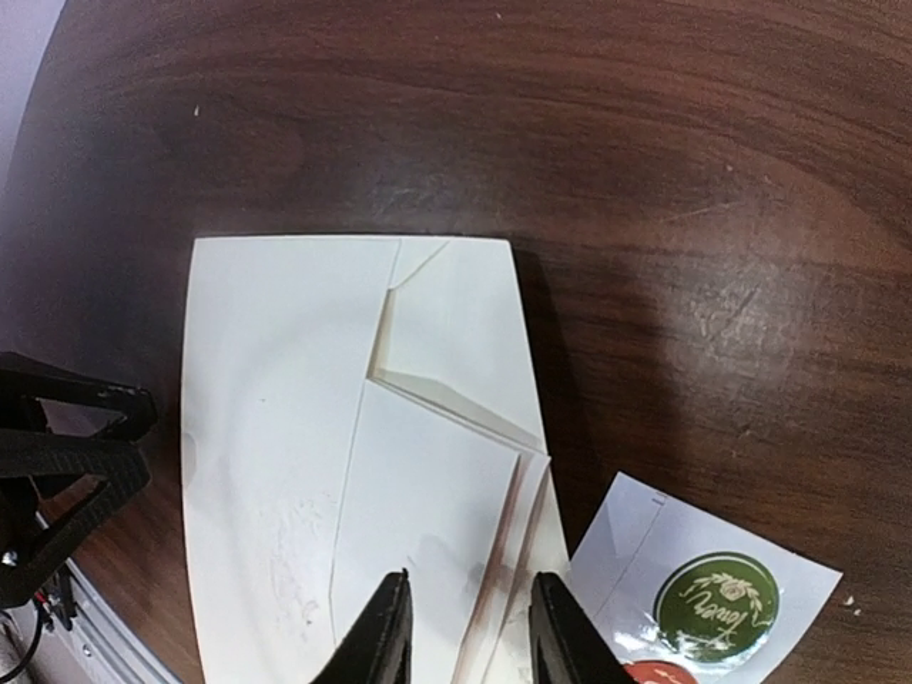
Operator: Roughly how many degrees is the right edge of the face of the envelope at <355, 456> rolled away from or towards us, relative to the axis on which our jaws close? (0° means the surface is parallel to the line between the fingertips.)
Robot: 24° towards
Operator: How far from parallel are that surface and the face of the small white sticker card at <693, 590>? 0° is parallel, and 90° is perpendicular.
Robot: 2°
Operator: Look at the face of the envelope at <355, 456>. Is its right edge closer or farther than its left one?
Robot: Closer
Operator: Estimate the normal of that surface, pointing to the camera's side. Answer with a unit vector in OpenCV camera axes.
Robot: x=-0.43, y=-0.02, z=-0.90
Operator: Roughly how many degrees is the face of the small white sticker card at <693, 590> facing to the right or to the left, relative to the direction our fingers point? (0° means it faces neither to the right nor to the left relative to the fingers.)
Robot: 24° left
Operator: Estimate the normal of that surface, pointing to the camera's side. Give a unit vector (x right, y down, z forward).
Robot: x=-0.40, y=-0.01, z=-0.92
